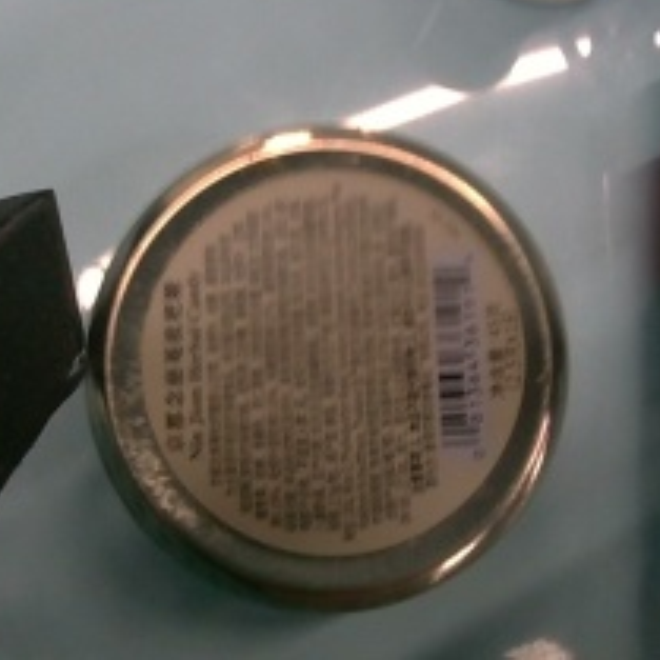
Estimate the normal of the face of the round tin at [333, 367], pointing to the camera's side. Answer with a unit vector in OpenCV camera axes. x=0.06, y=-0.02, z=-1.00
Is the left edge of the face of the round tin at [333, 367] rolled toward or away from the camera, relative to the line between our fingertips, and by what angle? toward by 7°
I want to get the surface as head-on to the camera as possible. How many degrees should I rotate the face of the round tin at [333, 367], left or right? turn it left by 4°
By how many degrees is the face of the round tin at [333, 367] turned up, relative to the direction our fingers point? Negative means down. 23
